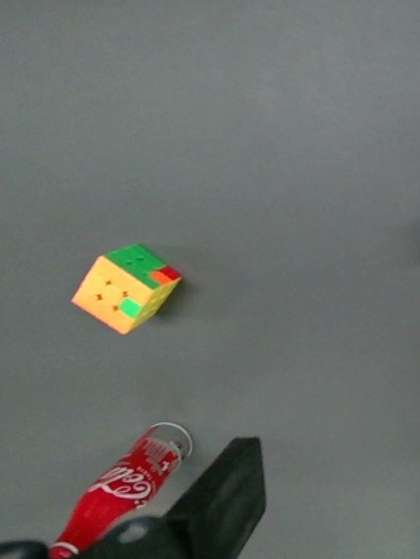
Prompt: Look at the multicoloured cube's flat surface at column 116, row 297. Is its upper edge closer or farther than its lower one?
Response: Closer.

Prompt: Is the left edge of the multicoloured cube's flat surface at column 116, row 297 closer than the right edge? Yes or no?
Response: No.

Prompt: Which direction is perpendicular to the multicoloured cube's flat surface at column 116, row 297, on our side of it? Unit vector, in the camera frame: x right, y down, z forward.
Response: x=-0.44, y=0.24, z=-0.87

